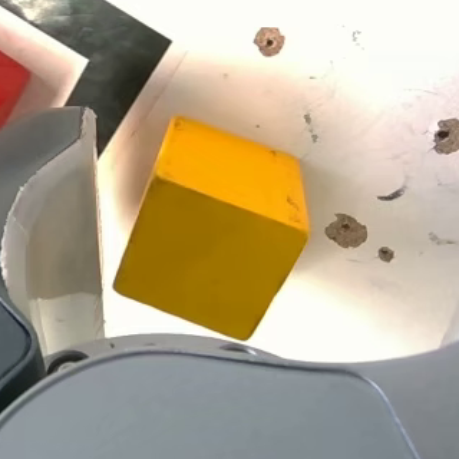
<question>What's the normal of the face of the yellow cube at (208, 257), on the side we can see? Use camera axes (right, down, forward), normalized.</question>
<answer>[-0.03, 0.53, -0.85]</answer>
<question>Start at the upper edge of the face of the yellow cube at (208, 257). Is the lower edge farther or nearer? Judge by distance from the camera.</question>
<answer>farther</answer>
